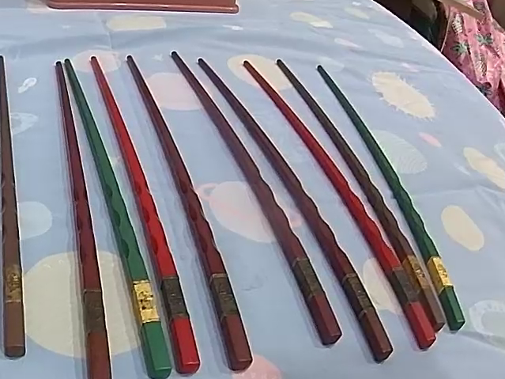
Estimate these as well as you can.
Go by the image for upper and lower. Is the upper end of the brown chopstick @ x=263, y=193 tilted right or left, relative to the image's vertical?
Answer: left
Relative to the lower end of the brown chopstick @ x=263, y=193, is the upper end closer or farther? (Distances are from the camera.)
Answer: farther
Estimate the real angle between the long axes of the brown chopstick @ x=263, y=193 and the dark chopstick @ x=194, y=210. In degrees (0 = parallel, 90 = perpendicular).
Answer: 2 degrees
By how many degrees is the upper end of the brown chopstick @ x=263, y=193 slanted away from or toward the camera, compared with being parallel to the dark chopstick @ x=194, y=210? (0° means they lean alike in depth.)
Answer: toward the camera by 1 degree
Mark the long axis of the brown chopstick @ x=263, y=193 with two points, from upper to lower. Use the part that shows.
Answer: x=172, y=53 and x=333, y=343
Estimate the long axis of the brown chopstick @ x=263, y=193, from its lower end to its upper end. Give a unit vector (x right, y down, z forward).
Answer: (-0.36, -0.64, 0.68)
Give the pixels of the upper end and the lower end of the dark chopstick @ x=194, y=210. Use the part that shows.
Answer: x=127, y=56 and x=243, y=370
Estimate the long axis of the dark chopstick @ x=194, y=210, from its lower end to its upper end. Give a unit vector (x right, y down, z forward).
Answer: (-0.34, -0.64, 0.69)
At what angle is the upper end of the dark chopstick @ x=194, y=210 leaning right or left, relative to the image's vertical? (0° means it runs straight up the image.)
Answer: left by 20 degrees
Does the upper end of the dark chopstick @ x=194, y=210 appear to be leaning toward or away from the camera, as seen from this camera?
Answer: away from the camera
